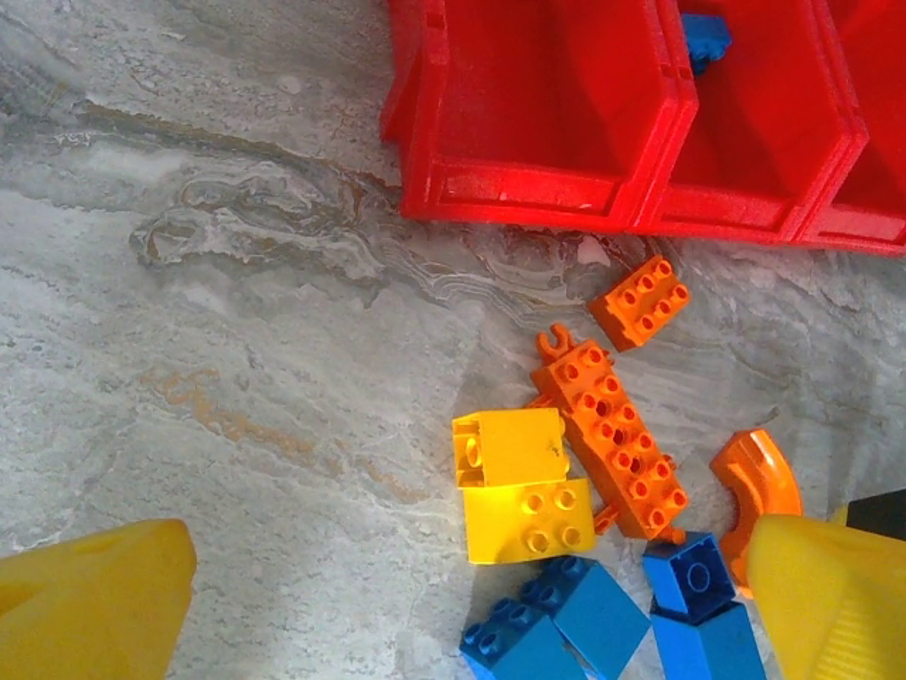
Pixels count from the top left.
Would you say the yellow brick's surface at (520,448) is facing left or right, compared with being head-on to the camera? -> right
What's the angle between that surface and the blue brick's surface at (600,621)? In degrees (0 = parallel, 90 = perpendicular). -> 1°
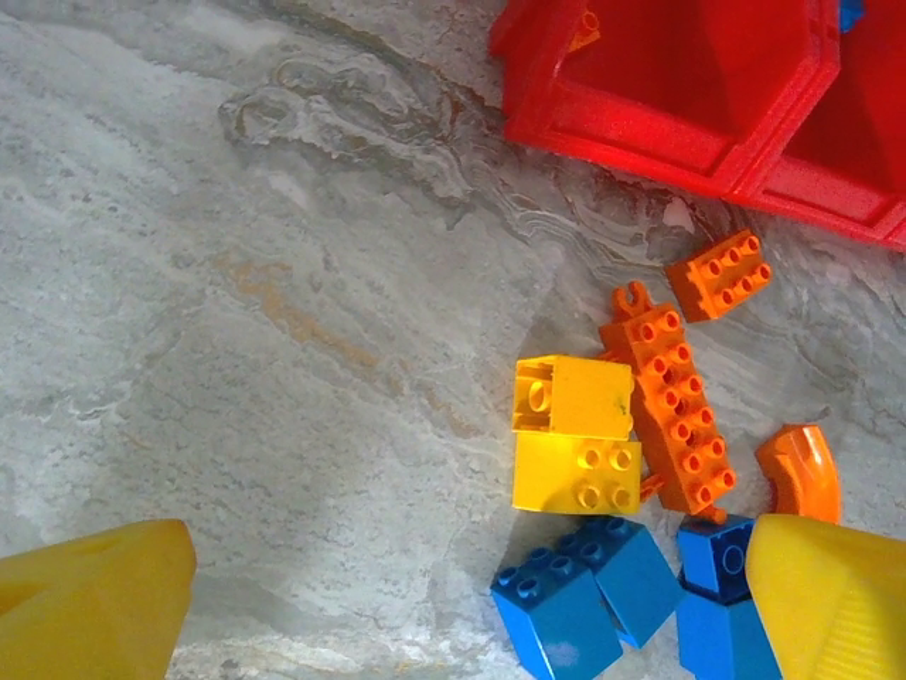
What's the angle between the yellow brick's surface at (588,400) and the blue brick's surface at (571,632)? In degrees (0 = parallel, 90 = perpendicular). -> 2°
